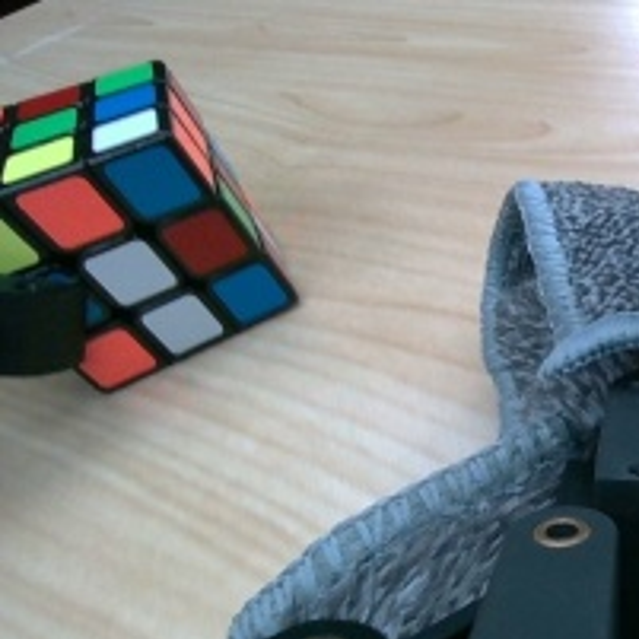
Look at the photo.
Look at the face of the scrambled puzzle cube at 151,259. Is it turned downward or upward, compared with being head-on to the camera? Down
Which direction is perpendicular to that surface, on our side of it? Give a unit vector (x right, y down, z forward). (0.20, 0.56, -0.80)
